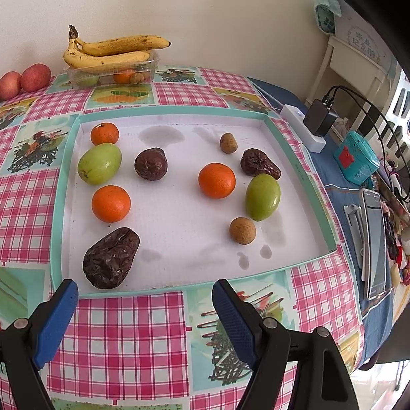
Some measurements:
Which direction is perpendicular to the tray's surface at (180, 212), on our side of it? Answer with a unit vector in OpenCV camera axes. [0.25, -0.52, -0.82]
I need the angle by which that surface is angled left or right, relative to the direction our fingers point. left by 1°
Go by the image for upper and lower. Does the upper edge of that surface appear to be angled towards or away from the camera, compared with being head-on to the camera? away from the camera
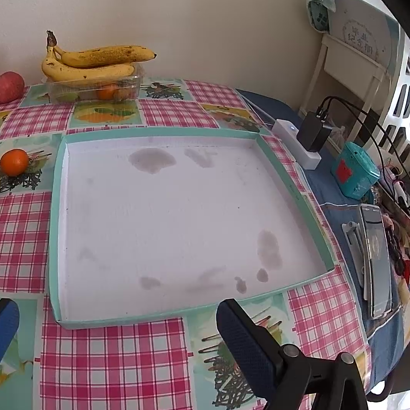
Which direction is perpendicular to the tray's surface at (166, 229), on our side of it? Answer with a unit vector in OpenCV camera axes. [0.29, -0.62, -0.73]
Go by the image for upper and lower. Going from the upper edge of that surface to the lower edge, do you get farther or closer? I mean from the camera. closer
